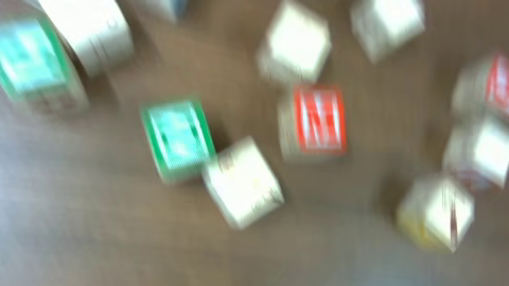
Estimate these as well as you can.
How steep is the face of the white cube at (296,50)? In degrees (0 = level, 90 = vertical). 4 degrees
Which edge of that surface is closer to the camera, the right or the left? The left edge
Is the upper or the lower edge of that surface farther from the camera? The upper edge
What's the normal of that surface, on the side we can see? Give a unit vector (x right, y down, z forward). (0.18, -0.19, -0.97)
